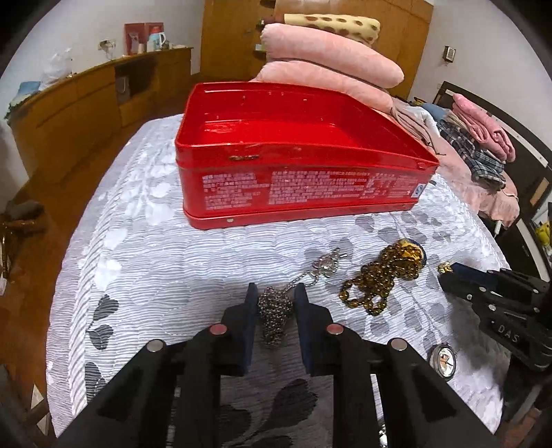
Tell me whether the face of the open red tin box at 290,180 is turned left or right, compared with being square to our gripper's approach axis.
right
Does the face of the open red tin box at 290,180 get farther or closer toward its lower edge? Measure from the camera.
farther
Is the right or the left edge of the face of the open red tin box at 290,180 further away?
the right edge
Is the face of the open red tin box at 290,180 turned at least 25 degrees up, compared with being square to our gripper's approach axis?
no
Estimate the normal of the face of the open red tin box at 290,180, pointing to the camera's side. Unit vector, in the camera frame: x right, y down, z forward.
(0.26, 0.73, -0.64)
